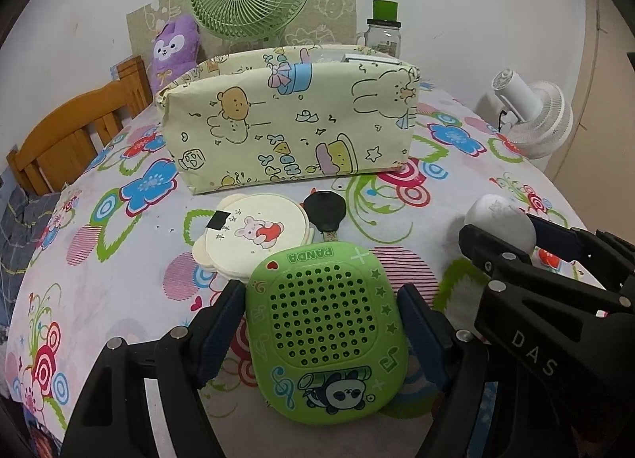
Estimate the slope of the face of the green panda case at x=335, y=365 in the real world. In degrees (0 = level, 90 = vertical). 8°
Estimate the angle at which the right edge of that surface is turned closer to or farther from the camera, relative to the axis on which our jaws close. 3° closer
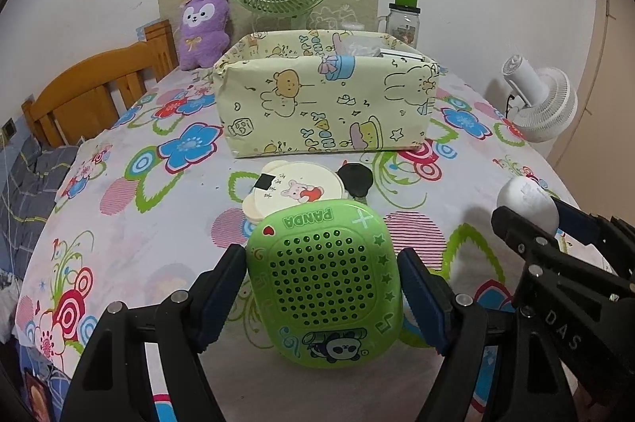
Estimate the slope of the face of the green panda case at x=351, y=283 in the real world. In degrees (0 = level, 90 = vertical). 33°
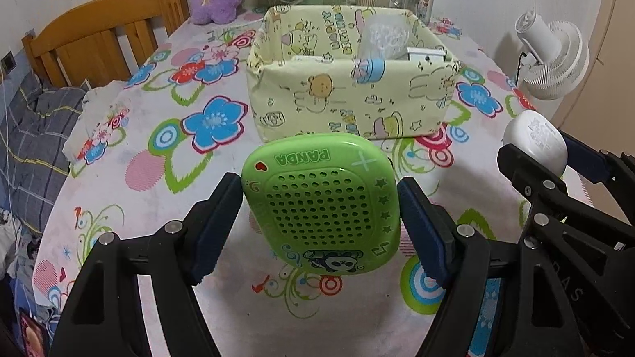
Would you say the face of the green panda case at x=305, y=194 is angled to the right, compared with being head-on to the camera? Nope
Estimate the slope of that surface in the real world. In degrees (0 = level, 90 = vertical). 66°
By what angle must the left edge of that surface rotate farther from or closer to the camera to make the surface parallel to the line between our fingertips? Turn it 11° closer to the camera
